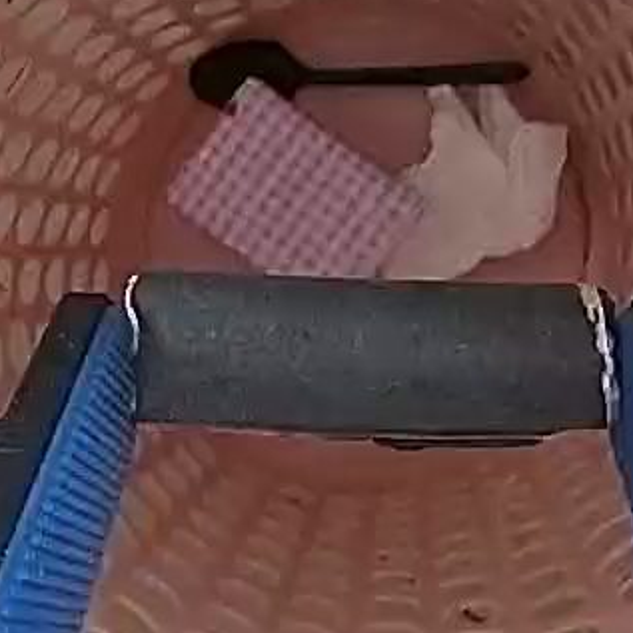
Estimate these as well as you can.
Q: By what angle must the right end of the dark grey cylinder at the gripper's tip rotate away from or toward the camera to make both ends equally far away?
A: turn it away from the camera by 5 degrees
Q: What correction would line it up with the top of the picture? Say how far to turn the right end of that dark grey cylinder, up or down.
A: turn it up by 4 degrees
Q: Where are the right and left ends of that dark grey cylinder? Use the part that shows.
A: (607, 377) and (124, 342)
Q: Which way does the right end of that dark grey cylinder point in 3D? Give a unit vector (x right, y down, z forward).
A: [0.99, 0.07, -0.12]
